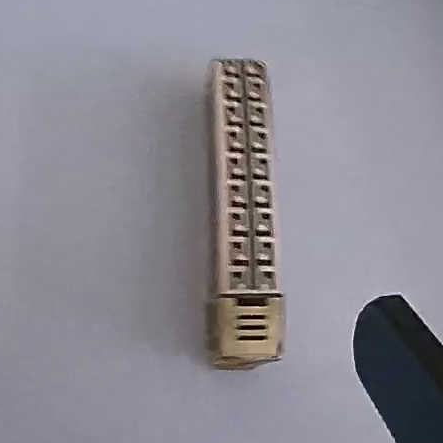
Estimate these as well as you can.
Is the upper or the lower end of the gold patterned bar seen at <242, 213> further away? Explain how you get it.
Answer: Ends: lower <245, 369>; upper <233, 57>
Axis, upper to lower (right, down, forward): (0.03, 0.97, -0.26)
Result: Upper.
